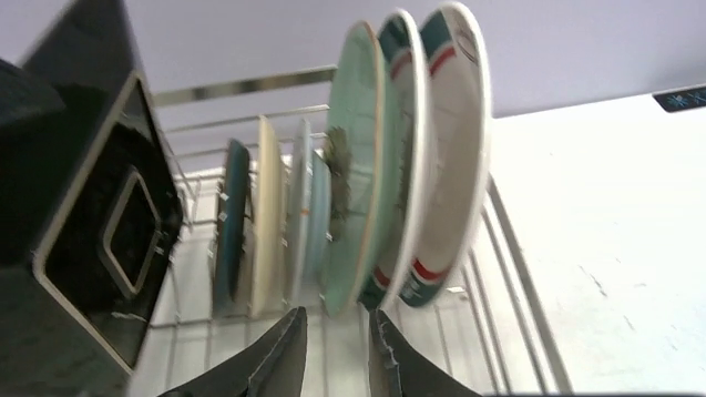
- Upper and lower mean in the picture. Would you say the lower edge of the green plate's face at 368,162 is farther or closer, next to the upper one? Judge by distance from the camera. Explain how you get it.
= Normal (right, down, forward): [-0.97, -0.11, -0.22]
Result: closer
